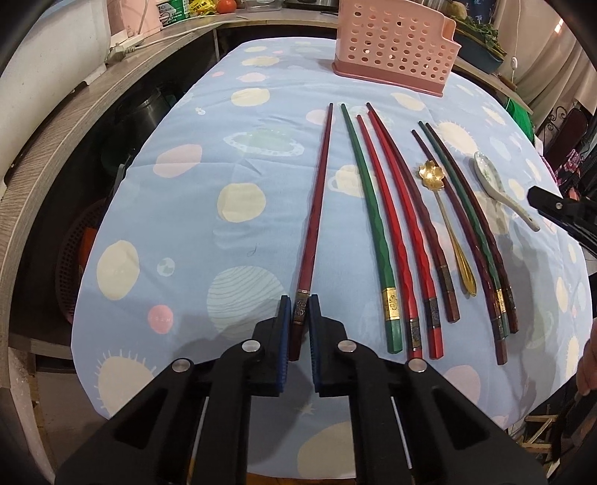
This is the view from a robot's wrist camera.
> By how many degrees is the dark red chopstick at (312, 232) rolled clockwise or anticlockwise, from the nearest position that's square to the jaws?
12 degrees clockwise
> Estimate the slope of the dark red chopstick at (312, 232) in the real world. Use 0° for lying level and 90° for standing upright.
0 degrees
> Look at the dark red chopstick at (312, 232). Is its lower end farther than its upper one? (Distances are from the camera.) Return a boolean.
false
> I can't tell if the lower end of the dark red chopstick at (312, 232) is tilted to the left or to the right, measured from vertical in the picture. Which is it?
left
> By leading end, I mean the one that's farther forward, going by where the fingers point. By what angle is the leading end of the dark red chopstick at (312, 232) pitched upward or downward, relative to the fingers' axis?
49 degrees up
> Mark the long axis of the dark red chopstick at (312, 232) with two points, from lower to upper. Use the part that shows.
(291, 360) and (330, 103)
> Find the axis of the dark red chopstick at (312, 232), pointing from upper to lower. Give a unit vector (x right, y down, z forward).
(-0.16, 0.89, -0.43)
